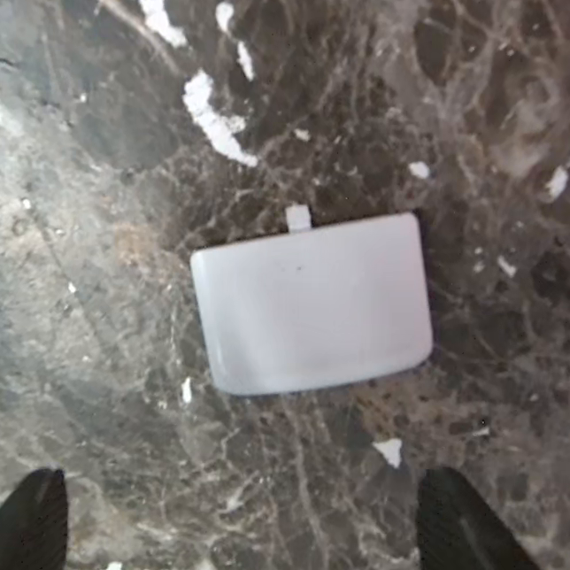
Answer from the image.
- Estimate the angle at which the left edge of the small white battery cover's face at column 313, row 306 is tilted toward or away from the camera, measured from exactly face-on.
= 5 degrees toward
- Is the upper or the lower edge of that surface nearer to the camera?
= upper
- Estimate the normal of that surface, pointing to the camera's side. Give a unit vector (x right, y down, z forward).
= x=0.03, y=0.38, z=-0.92
